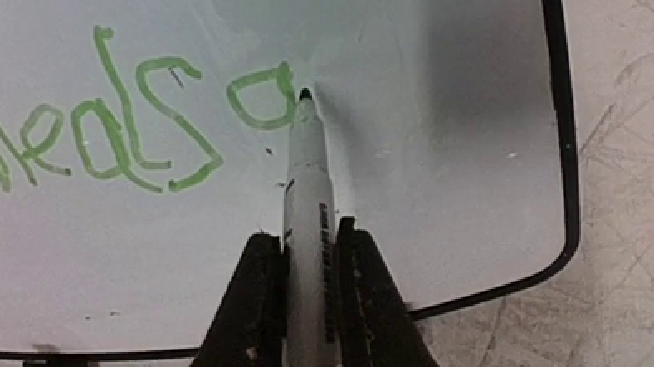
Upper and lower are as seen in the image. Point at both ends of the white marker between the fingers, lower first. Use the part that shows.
(314, 366) and (304, 90)

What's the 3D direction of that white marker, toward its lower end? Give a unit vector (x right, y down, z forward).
(0.05, 0.51, -0.86)

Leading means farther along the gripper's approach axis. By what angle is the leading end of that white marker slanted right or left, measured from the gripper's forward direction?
1 degree left

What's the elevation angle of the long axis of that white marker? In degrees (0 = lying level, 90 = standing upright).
41 degrees

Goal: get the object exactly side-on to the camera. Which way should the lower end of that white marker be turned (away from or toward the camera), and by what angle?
turn it 60 degrees away from the camera

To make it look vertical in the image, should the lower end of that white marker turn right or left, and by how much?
turn it 2 degrees left

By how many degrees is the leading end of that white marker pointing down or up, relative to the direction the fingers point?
17 degrees down

